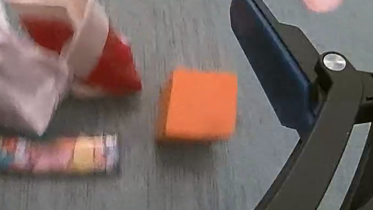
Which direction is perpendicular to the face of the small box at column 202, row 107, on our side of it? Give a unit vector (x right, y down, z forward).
[0.23, -0.18, -0.96]
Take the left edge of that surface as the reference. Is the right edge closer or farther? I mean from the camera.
farther
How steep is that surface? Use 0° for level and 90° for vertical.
2°
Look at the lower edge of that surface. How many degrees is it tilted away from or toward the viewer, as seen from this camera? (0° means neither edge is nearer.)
toward by 11°
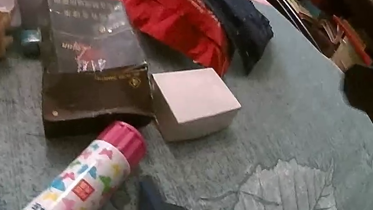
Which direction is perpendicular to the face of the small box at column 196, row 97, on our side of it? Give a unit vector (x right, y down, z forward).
[0.36, -0.63, -0.69]
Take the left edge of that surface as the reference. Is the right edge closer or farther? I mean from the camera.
farther
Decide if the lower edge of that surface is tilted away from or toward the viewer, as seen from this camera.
toward
